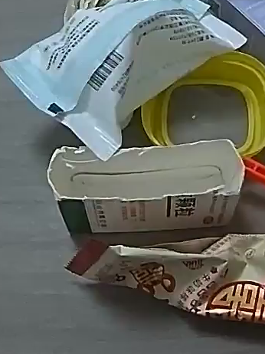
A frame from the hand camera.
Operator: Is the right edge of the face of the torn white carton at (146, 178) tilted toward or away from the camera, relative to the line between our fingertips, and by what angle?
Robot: 7° toward
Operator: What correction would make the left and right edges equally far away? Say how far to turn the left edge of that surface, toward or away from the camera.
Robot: turn it 3° toward the camera
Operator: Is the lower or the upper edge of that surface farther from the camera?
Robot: upper
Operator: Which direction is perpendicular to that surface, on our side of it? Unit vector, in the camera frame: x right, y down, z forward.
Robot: x=-0.07, y=-0.43, z=-0.90
